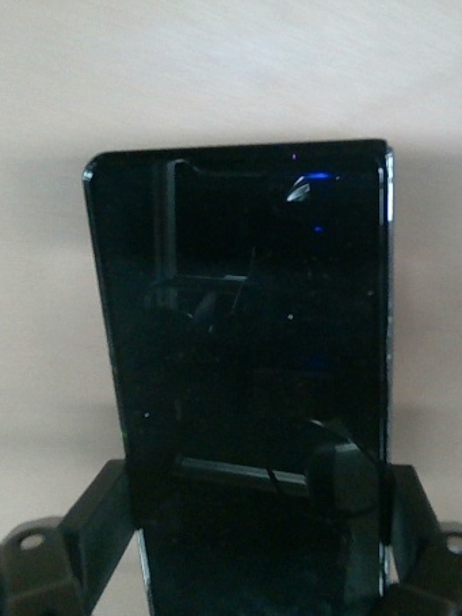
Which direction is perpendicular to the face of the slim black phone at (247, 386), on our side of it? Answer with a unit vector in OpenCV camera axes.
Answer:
x=-0.23, y=0.31, z=-0.92
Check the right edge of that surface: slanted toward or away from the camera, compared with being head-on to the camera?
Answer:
toward
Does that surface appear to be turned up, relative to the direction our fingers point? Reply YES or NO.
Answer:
NO
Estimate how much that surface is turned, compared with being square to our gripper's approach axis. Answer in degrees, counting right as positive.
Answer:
-7
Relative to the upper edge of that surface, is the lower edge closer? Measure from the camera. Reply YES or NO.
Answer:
NO
